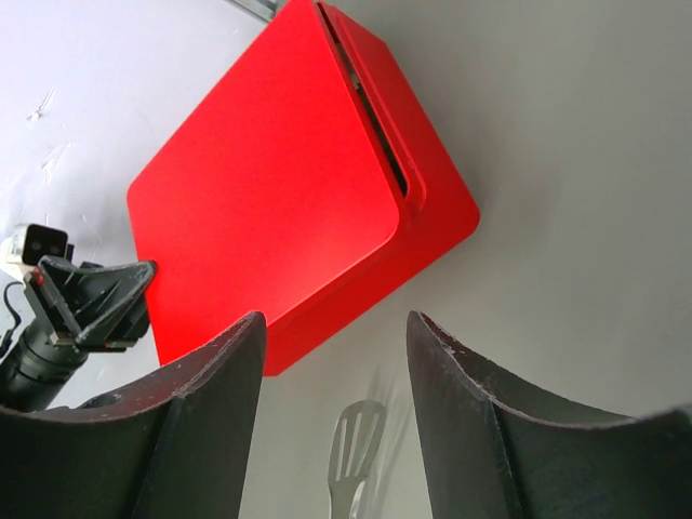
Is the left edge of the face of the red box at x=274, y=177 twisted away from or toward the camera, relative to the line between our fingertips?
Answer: away
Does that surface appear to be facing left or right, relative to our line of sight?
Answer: left
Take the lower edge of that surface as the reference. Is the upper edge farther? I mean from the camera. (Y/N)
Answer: Y
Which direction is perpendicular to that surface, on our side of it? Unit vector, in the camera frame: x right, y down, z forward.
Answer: (-0.61, -0.10, -0.78)
